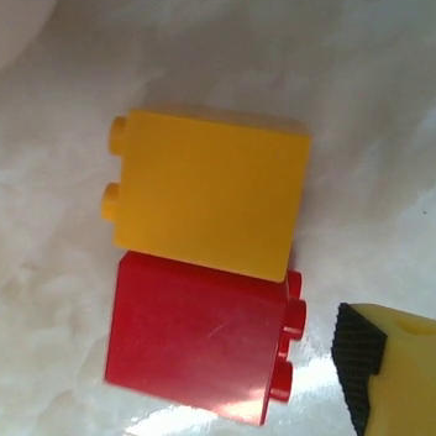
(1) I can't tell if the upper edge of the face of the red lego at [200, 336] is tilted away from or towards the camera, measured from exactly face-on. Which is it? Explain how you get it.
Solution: Normal (right, down, forward): x=-0.09, y=0.29, z=-0.95
Result: towards the camera
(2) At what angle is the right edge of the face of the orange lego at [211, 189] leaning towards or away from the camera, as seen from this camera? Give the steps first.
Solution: Normal (right, down, forward): x=-0.10, y=0.30, z=-0.95
Result: 6° towards the camera
